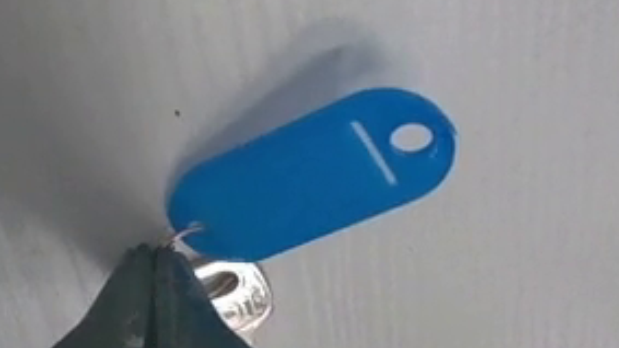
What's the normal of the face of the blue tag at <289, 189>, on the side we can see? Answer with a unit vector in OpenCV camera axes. [0.22, 0.45, -0.87]
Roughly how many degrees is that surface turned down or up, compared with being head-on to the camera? 28° down
